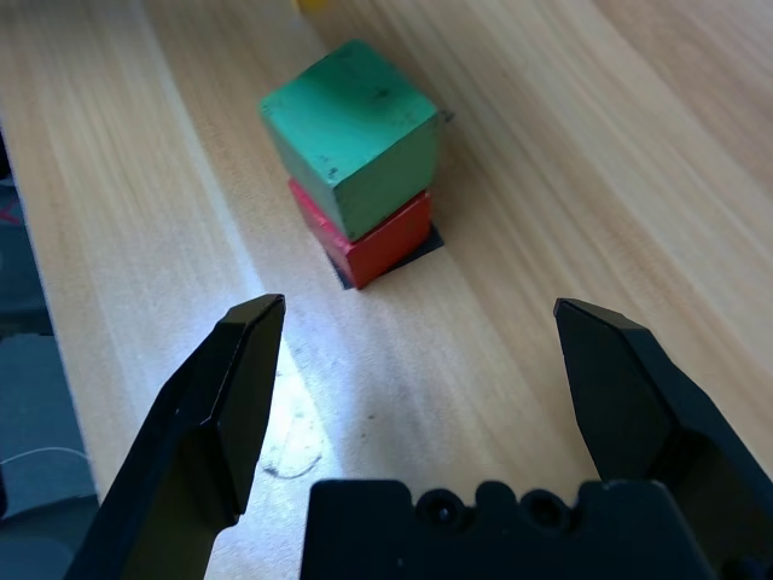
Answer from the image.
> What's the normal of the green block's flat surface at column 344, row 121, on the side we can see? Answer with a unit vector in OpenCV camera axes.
[-0.10, -0.34, -0.93]
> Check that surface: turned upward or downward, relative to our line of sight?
Up.
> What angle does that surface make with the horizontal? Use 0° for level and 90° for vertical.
2°.
